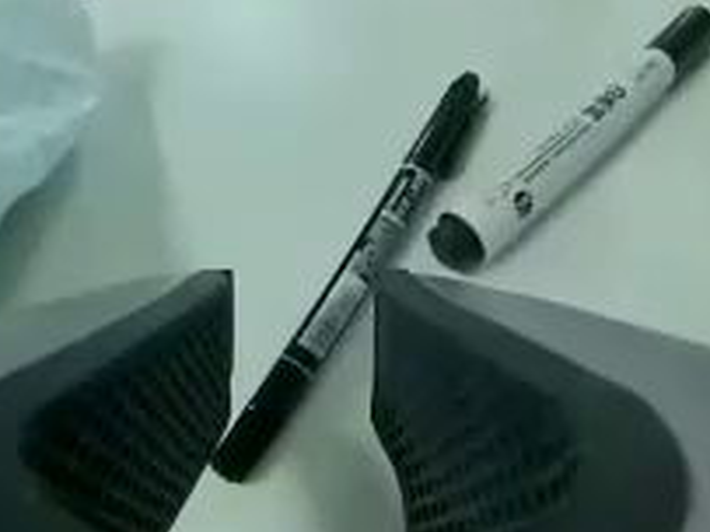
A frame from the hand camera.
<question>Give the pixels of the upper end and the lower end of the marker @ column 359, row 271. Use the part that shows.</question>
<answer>column 473, row 75 and column 220, row 474</answer>
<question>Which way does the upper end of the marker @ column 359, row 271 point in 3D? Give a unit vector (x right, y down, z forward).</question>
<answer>x=0.50, y=-0.77, z=0.39</answer>
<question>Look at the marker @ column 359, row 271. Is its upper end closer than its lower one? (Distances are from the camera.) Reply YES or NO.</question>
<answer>NO</answer>
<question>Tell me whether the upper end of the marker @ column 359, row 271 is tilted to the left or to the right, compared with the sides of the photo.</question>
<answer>right</answer>
